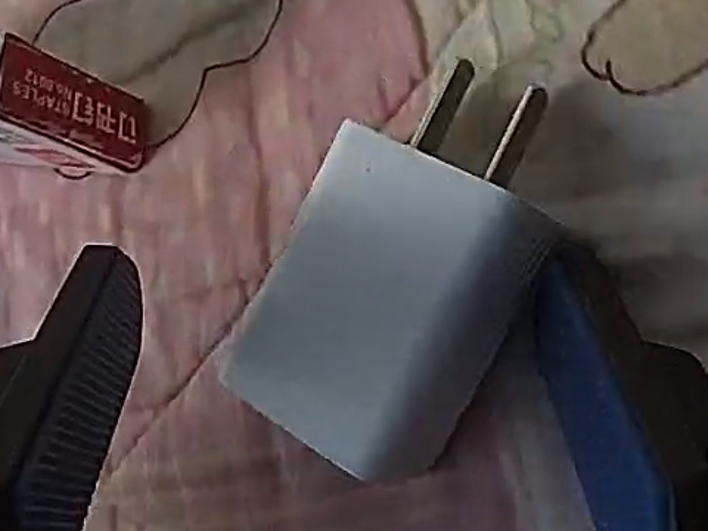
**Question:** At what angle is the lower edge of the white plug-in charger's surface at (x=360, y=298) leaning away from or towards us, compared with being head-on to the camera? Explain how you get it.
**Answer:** Normal (right, down, forward): (-0.46, -0.07, -0.88)
Result: 2° towards us

